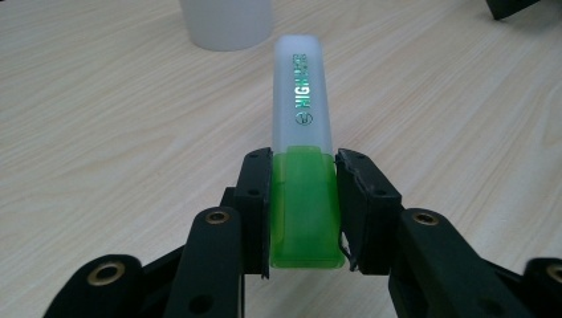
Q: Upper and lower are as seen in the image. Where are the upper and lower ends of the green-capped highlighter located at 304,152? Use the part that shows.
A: 300,35 and 308,268
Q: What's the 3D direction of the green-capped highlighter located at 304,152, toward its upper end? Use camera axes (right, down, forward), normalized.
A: [0.02, -0.85, 0.52]
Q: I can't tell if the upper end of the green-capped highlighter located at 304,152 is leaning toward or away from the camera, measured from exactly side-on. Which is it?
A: Away.
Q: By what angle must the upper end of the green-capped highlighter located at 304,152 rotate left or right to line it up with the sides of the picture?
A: Turn it right by 2 degrees.
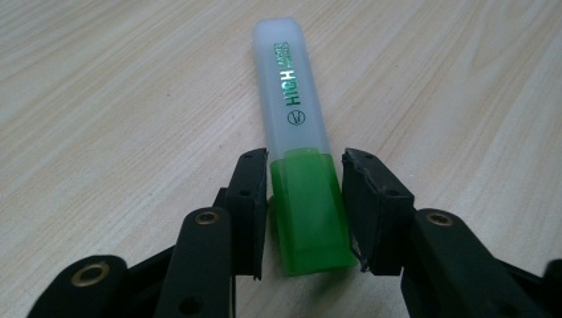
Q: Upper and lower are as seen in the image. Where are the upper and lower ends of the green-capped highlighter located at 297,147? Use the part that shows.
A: 274,19 and 319,271
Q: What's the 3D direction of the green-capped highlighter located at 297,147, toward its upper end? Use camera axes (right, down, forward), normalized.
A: [-0.13, -0.89, 0.43]
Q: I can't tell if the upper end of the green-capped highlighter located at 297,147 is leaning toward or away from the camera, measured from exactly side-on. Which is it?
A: Away.
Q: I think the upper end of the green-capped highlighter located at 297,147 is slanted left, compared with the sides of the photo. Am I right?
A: Yes.
